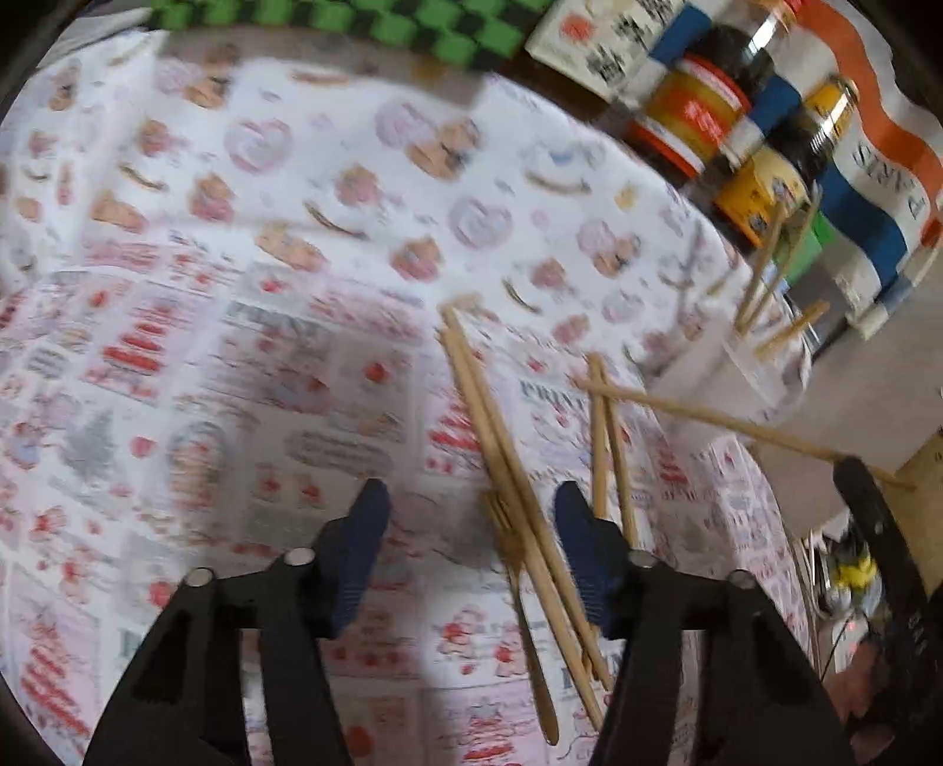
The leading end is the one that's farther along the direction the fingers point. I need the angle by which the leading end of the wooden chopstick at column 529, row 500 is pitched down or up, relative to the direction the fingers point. 43 degrees up.
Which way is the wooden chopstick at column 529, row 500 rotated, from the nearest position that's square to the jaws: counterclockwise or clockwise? Counterclockwise.
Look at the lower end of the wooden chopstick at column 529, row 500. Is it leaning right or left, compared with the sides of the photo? Right.
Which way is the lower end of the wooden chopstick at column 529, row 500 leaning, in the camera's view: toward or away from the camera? Toward.
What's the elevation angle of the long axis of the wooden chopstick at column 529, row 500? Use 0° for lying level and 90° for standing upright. 1 degree.
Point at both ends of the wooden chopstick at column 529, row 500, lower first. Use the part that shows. column 608, row 690 and column 444, row 307
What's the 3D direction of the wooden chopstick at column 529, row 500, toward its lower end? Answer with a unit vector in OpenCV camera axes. x=0.34, y=0.79, z=-0.52
